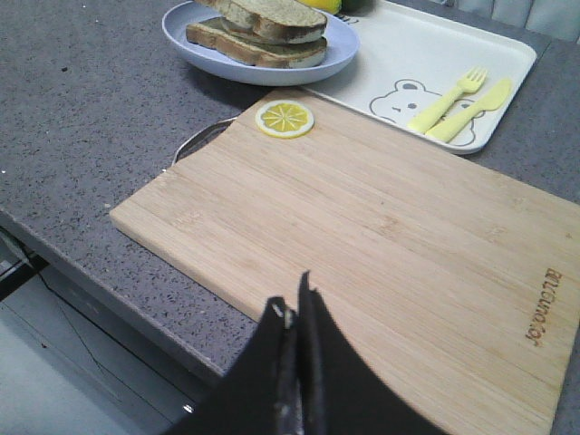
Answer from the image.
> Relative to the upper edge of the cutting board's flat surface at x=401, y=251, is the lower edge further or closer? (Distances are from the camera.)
closer
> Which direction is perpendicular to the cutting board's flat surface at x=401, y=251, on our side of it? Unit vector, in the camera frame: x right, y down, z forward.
x=0.05, y=-0.66, z=-0.75
